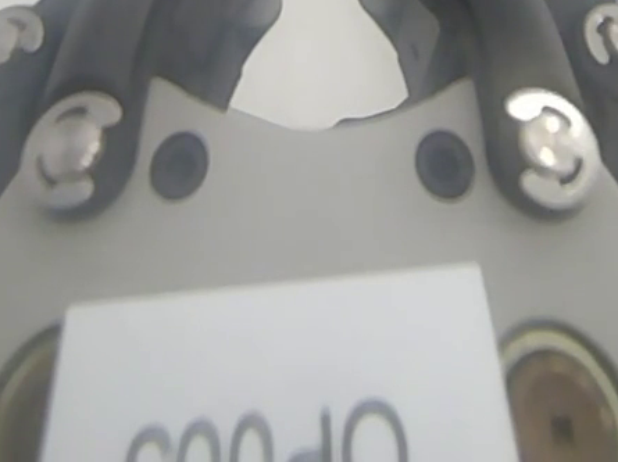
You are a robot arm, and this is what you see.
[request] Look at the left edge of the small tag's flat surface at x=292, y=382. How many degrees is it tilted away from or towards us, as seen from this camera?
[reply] 3° away from us
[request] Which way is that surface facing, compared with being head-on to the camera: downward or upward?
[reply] upward
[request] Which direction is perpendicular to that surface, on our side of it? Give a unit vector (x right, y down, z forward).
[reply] x=-0.04, y=-0.31, z=-0.95
